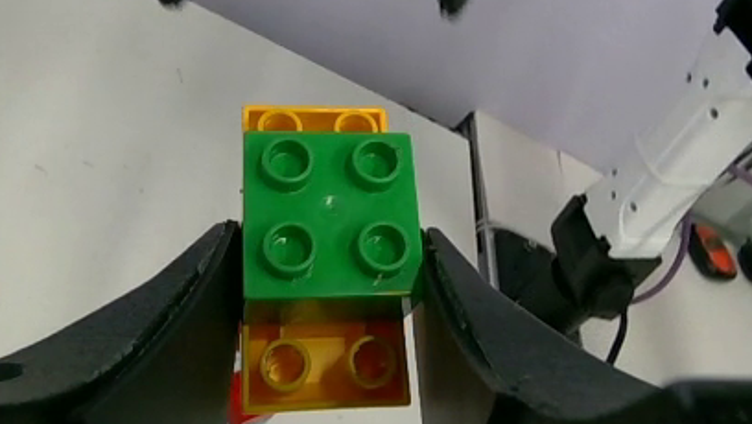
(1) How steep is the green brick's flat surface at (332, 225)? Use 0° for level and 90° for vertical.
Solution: 30°.
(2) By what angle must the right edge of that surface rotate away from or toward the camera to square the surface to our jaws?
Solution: Turn it 7° toward the camera.
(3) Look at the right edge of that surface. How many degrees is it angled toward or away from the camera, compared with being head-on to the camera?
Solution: 5° away from the camera.
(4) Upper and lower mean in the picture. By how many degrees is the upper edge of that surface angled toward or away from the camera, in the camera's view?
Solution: 21° away from the camera.
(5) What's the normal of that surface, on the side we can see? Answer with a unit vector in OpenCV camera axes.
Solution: (0.14, -0.38, -0.92)
